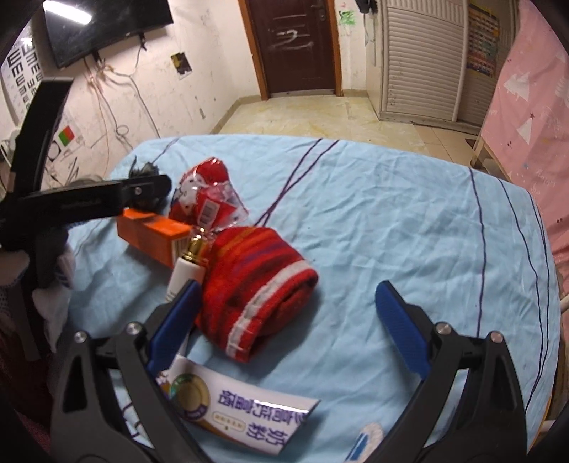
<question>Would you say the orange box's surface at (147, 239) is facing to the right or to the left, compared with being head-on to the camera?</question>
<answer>to the left</answer>
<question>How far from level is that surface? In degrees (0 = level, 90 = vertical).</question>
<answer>47 degrees</answer>
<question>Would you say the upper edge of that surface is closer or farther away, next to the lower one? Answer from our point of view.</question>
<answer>closer</answer>
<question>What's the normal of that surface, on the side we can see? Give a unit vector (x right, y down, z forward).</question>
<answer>x=-0.39, y=0.19, z=-0.90</answer>
